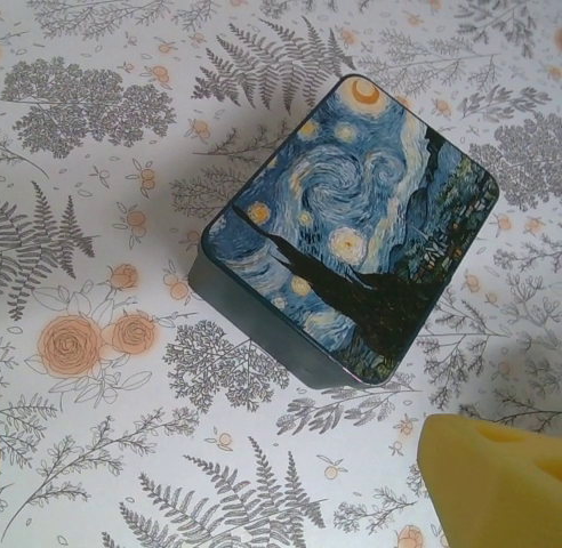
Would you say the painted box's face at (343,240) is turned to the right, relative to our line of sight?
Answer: yes
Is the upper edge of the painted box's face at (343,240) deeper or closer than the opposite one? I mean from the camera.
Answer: deeper
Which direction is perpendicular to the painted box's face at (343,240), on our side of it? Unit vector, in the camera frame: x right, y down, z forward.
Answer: x=0.33, y=-0.29, z=-0.90
